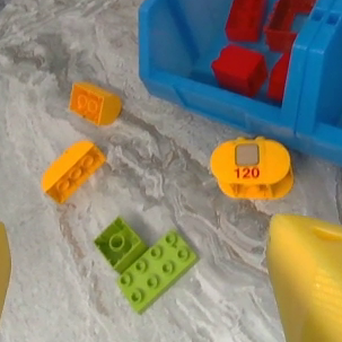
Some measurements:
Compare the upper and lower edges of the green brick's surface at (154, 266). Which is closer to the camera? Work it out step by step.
Normal (right, down, forward): (-0.27, -0.41, -0.87)
Result: Lower.
